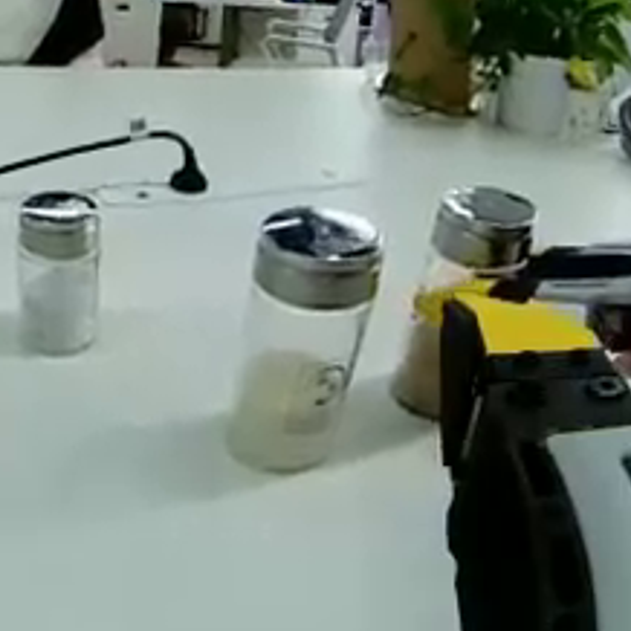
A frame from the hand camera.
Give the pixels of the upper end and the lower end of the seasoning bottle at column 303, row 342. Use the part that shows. column 326, row 210 and column 273, row 471
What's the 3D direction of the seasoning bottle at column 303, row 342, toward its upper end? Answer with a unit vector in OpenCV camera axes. [0.14, -0.86, -0.49]
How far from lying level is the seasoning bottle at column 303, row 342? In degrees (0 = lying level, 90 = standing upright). 86°.
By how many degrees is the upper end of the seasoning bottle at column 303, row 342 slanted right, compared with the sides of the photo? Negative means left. 11
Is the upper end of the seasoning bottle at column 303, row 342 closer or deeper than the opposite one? Closer.
